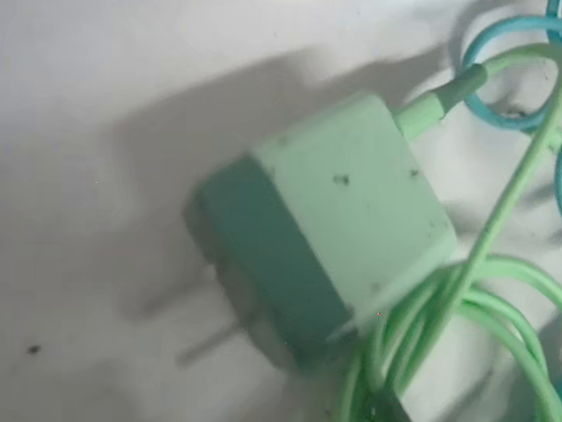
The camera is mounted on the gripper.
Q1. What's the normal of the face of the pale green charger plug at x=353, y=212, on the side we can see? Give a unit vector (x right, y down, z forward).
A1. [0.26, -0.14, -0.96]

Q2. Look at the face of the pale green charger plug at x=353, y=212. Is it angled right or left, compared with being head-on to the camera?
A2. right

